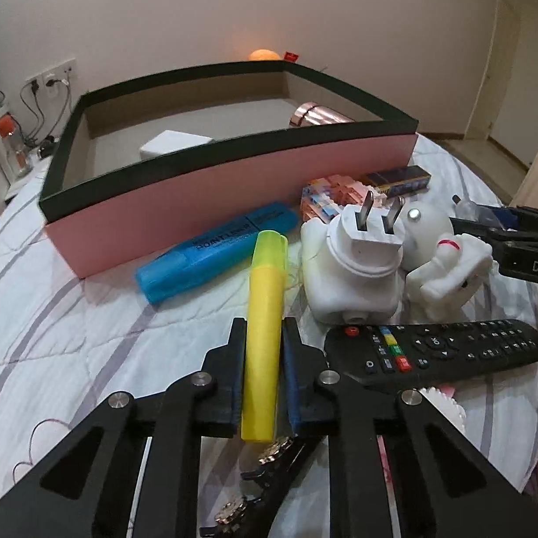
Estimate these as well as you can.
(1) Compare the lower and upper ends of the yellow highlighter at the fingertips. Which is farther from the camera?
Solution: the upper end
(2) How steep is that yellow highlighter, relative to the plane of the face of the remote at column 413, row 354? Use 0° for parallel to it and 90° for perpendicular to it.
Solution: 36°
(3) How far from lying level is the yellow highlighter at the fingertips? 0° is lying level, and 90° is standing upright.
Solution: 4°
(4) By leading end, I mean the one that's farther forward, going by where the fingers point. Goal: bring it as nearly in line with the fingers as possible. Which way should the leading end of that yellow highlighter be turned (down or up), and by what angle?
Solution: turn it 40° down
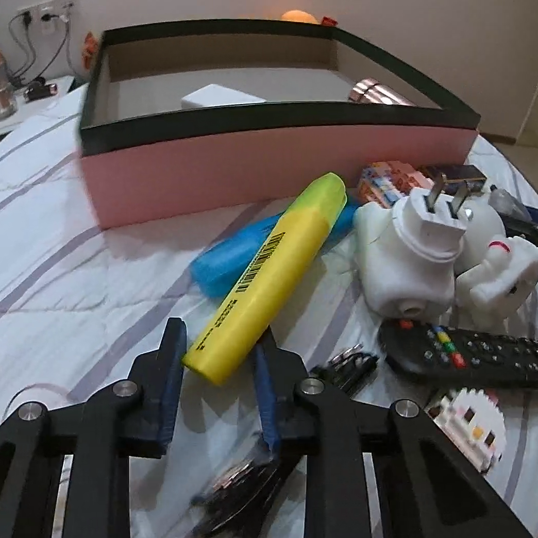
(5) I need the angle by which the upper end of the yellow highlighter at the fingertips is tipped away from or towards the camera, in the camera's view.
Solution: 31° away from the camera
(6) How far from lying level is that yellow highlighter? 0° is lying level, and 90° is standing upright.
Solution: 7°
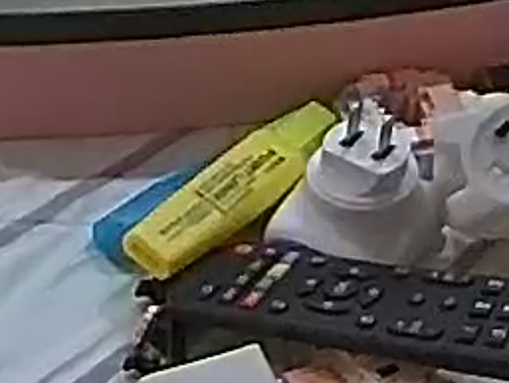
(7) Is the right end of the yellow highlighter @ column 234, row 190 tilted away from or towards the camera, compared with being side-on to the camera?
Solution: away from the camera
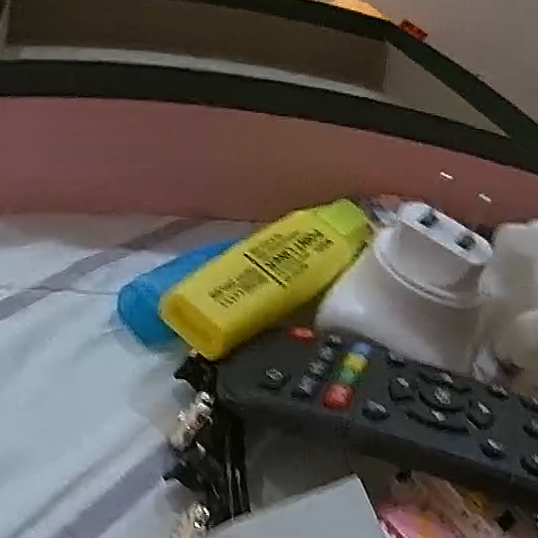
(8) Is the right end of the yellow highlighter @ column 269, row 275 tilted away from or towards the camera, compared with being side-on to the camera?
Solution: away from the camera
